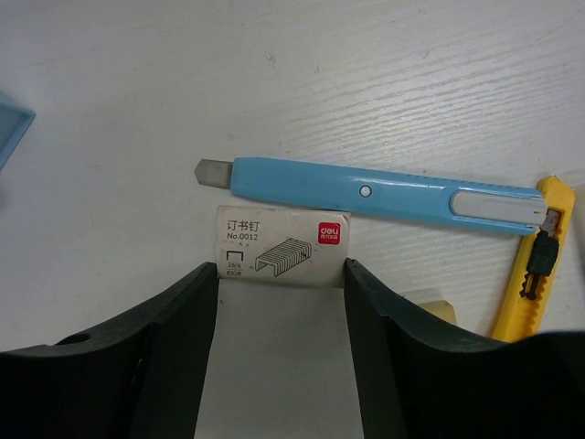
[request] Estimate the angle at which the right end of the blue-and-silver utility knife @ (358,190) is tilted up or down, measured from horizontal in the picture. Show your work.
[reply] Ends: right (545,216); left (195,168)
Result: 8 degrees down
